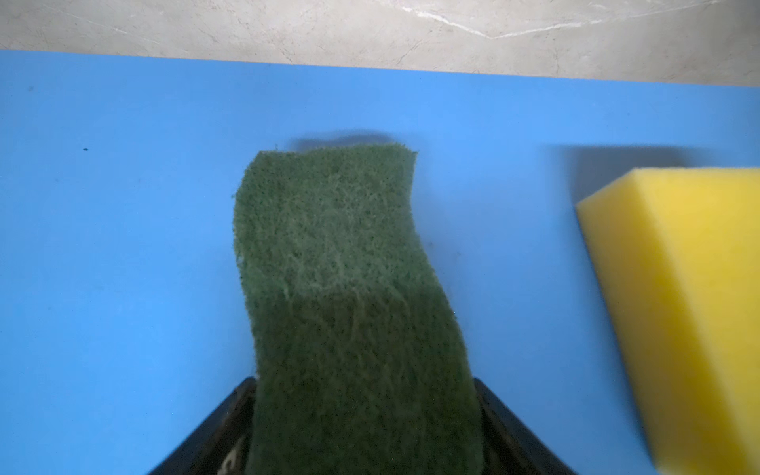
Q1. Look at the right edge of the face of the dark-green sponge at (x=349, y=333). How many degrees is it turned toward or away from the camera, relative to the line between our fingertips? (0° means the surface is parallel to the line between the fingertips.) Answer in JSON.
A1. {"direction": "none", "degrees": 0}

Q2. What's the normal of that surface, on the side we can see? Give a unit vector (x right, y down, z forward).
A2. (0.07, -0.35, -0.93)

